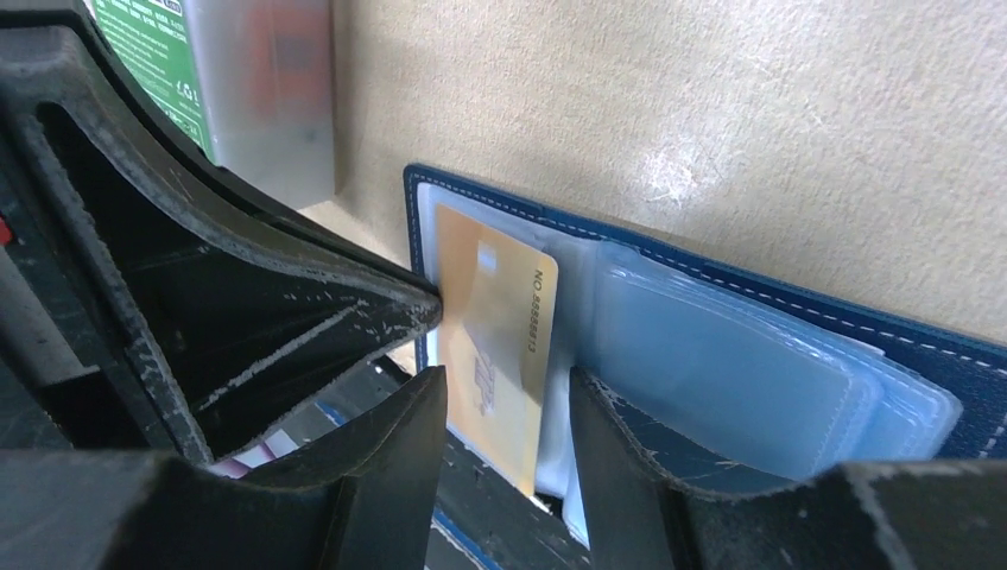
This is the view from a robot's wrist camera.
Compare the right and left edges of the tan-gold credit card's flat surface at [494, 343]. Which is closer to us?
the right edge
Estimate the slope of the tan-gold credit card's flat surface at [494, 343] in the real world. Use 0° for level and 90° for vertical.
1°
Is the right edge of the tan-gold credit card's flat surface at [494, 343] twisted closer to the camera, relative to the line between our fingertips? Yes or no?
yes
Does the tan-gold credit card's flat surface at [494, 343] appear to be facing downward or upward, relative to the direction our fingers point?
upward
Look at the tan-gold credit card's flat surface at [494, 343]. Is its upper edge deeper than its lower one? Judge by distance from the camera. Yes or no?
no
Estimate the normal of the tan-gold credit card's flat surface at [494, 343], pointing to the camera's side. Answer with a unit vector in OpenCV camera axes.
(-0.64, 0.34, -0.69)
